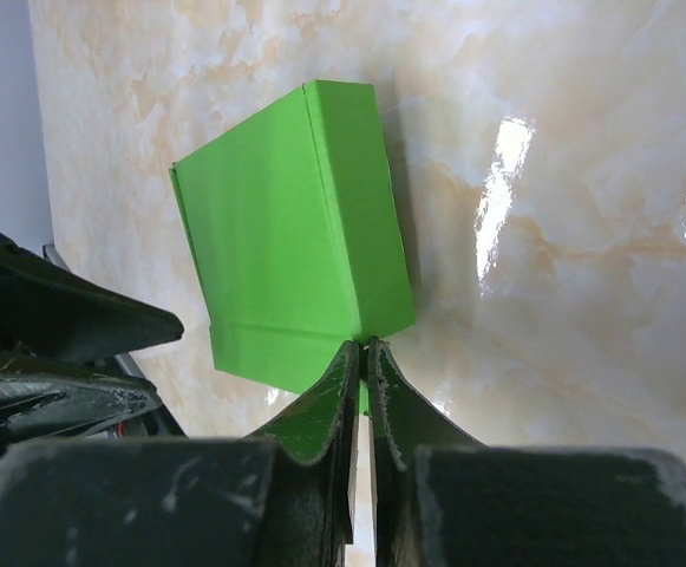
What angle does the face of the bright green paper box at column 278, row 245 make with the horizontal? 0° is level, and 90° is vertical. 5°
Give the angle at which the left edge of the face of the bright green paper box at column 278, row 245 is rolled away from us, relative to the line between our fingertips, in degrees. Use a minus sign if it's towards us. 47
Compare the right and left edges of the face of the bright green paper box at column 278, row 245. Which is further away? left
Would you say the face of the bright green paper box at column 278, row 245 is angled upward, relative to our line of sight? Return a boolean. false
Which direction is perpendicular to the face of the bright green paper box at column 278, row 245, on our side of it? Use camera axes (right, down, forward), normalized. x=-0.77, y=0.23, z=-0.59
